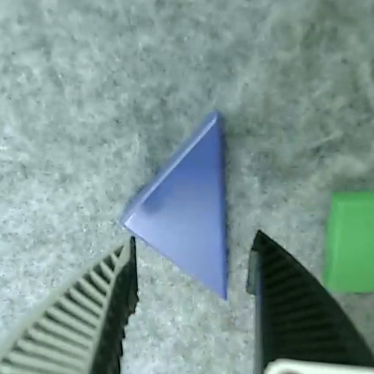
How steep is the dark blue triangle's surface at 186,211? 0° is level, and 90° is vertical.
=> 2 degrees.
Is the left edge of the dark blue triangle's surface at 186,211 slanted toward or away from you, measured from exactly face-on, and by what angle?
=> 2 degrees toward.
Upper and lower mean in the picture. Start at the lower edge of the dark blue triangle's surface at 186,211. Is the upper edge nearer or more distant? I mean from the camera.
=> Nearer.
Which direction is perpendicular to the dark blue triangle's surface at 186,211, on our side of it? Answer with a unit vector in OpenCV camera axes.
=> x=0.04, y=0.35, z=-0.94
